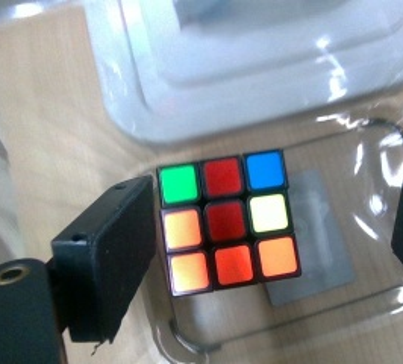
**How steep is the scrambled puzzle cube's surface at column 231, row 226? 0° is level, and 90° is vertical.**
2°.

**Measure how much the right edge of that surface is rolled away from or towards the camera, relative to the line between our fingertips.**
Away by 2°.

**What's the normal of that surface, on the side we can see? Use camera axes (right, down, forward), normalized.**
[-0.08, -0.14, -0.99]

